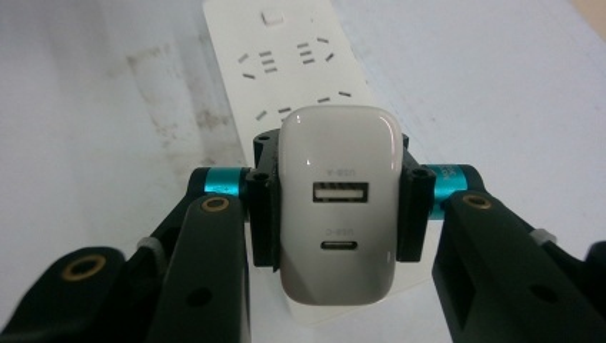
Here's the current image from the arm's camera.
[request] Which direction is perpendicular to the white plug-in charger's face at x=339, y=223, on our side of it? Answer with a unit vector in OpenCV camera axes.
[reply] x=-0.04, y=0.15, z=-0.99
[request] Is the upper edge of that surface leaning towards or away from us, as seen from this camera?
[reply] Towards.
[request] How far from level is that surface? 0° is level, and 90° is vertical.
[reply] 27 deg.
